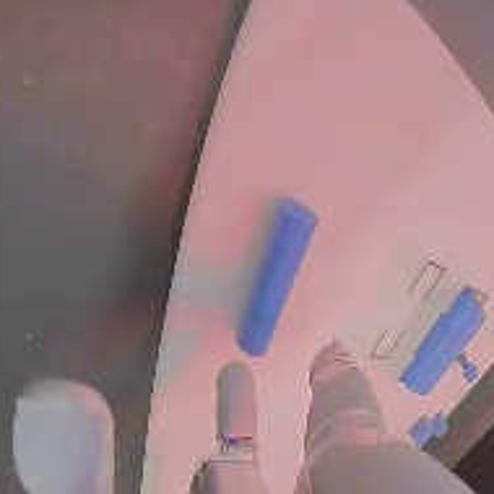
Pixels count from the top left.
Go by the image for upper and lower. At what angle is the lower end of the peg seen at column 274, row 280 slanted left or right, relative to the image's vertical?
Left by 20 degrees
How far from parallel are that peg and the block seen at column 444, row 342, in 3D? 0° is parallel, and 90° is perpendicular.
5 degrees
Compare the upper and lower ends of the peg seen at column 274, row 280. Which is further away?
The lower end
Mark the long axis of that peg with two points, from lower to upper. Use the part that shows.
column 248, row 354 and column 302, row 205
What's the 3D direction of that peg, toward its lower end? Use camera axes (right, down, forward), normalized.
[-0.32, 0.86, 0.40]
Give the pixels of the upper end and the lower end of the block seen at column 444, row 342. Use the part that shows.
column 481, row 296 and column 408, row 387
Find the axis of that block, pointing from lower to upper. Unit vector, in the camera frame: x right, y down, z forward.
[0.32, -0.81, -0.48]
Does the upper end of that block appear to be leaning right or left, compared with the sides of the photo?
Right
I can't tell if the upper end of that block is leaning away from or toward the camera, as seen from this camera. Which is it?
Toward the camera
